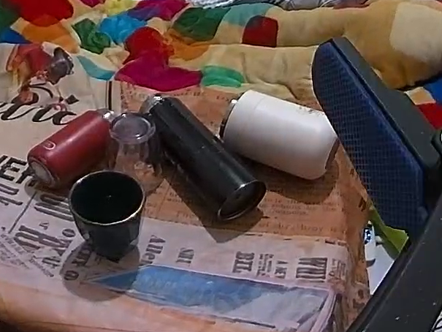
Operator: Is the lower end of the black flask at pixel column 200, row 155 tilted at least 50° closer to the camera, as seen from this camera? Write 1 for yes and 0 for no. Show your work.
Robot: Ends: lower column 249, row 212; upper column 152, row 95
Axis, upper to lower (right, down, forward): x=0.54, y=0.64, z=-0.55
Result: 0
